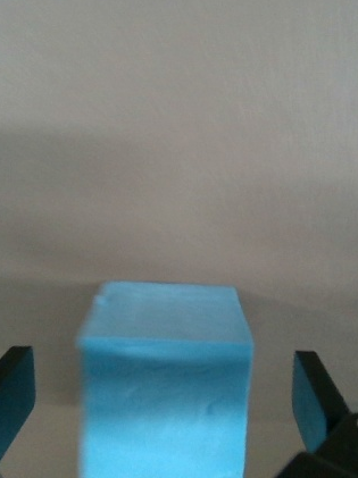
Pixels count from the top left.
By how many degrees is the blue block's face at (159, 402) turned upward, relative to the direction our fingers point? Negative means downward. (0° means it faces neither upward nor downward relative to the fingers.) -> -4
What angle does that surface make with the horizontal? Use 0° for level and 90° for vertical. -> 2°.
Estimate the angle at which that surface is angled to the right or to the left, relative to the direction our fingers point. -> 2° right.
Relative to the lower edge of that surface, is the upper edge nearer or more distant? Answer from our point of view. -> Nearer.
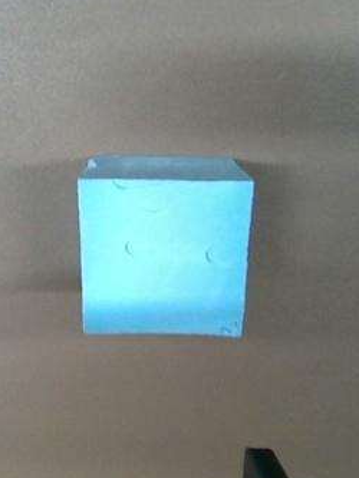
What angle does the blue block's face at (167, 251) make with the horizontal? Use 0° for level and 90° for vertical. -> 2°.
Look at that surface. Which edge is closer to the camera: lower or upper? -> Upper.
